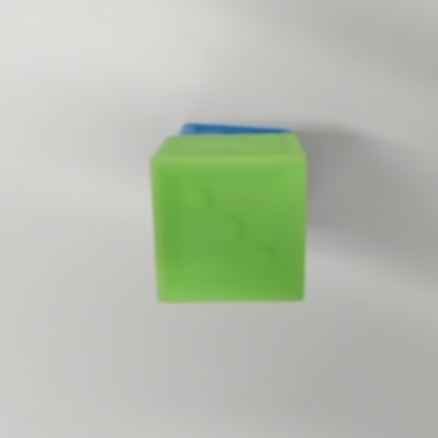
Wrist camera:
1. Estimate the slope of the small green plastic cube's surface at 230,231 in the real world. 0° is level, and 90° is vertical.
3 deg.
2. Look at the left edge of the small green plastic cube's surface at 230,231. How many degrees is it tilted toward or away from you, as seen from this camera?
2 deg toward me.
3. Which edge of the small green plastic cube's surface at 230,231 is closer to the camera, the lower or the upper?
The upper edge.
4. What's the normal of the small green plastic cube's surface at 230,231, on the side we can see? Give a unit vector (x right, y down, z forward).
(0.01, 0.25, -0.97)
